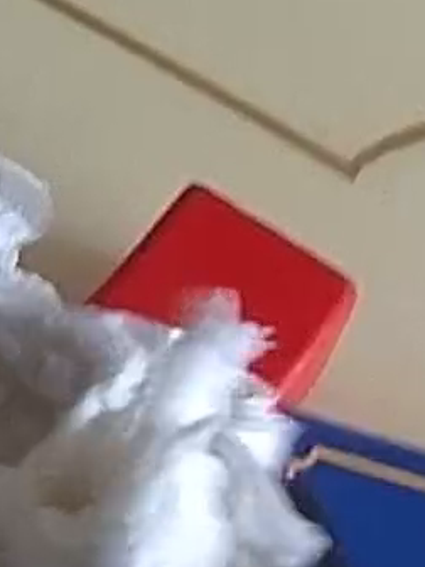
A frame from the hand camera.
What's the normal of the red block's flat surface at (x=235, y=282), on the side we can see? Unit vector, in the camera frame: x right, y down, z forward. x=0.12, y=-0.44, z=-0.89
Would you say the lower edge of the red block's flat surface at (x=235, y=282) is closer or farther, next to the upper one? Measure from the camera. closer
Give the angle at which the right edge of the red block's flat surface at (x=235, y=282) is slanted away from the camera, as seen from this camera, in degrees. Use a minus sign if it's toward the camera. 9
